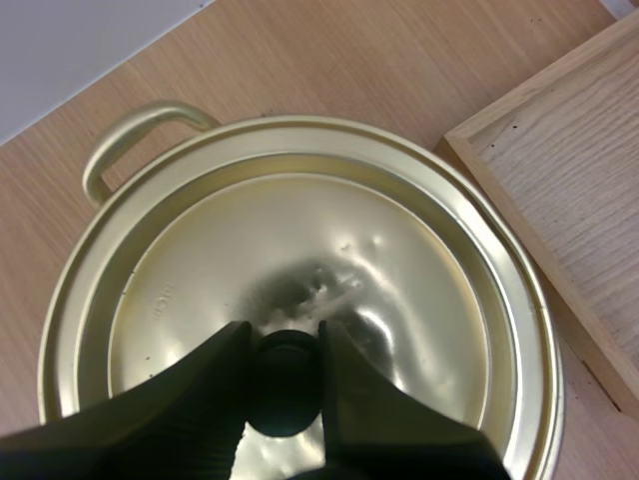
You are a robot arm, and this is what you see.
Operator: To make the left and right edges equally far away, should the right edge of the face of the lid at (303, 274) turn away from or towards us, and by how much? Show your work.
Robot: Normal (right, down, forward): x=-0.05, y=0.01, z=-1.00
Result: turn it 5 degrees away from us
